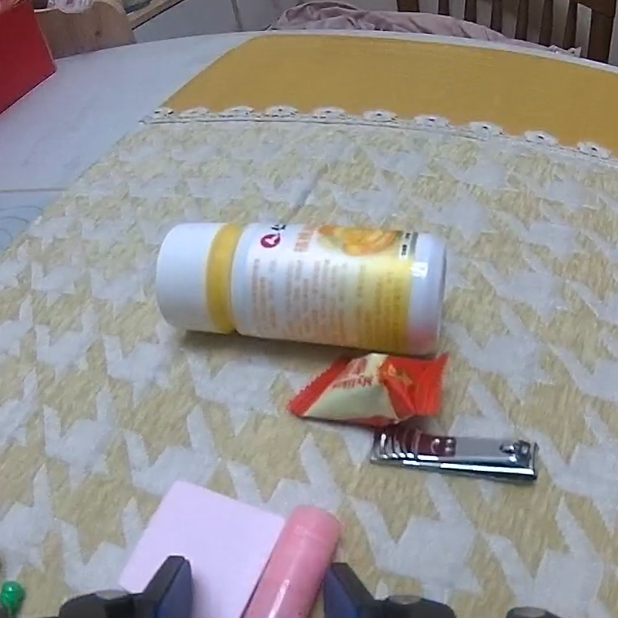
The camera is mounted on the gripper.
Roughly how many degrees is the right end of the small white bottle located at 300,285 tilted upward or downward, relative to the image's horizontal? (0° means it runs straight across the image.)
4 deg down.
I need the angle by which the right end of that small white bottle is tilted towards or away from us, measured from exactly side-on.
18 deg towards.
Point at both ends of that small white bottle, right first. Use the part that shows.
444,298 and 156,279
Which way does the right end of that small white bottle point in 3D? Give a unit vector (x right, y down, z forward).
[0.96, 0.08, -0.27]
